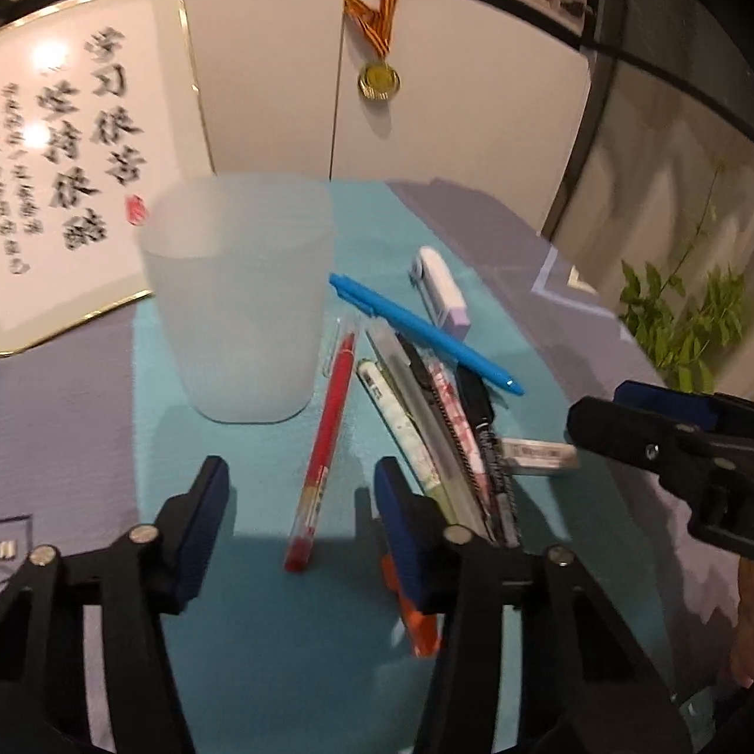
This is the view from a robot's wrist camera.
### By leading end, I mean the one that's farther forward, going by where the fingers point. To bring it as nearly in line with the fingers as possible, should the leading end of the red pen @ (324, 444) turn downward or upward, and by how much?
Turn it 37 degrees downward.

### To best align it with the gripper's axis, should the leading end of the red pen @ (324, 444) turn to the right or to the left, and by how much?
Turn it 17 degrees to the left.

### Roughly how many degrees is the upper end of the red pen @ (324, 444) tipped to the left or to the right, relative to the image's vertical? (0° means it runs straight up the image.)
13 degrees to the right.

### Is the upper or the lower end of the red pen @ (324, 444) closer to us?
The lower end.

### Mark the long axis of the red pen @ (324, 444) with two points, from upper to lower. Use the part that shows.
(353, 315) and (292, 572)

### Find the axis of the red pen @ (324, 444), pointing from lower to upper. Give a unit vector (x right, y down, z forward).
[0.11, -0.77, 0.63]

